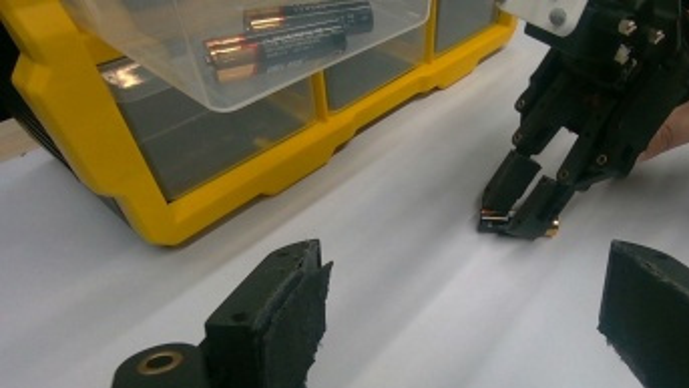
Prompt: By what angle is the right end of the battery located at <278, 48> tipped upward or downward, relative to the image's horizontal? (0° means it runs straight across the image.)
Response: 12 deg up

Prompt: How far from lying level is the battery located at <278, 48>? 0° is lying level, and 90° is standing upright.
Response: 8 deg

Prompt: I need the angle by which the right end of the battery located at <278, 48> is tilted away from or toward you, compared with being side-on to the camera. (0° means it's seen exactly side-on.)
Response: 34 deg away

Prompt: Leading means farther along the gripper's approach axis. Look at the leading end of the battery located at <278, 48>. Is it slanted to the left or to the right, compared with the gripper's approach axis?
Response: Right

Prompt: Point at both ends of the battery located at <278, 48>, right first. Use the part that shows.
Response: <345, 34> and <207, 63>

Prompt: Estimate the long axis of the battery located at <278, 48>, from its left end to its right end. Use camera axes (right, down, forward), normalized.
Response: (0.73, -0.39, 0.56)

